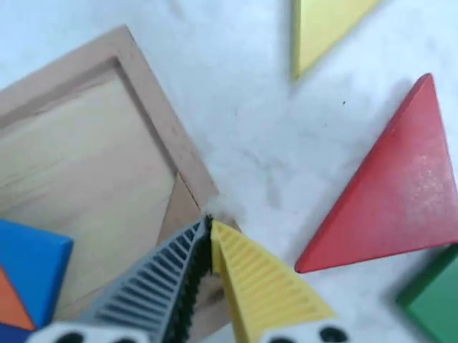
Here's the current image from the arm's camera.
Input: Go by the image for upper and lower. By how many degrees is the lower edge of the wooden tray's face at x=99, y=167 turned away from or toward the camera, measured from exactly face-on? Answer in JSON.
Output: {"direction": "toward", "degrees": 4}
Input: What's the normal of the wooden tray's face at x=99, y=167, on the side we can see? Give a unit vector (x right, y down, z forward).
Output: [-0.01, -0.05, -1.00]
